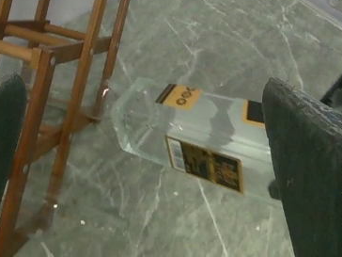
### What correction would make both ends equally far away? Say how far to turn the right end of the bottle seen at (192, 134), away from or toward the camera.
turn it away from the camera by 27 degrees

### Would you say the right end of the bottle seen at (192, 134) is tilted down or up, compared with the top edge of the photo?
down

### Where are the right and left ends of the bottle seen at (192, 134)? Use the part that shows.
(289, 177) and (103, 94)

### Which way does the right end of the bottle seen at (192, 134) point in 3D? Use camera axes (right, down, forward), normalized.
x=0.81, y=0.35, z=-0.47

